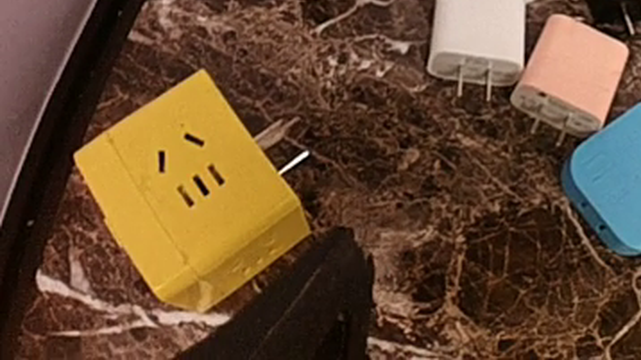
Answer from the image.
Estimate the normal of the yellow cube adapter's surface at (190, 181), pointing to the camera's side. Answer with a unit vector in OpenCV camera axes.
x=-0.04, y=-0.26, z=-0.96
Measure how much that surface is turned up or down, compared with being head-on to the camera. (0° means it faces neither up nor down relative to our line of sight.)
15 degrees up
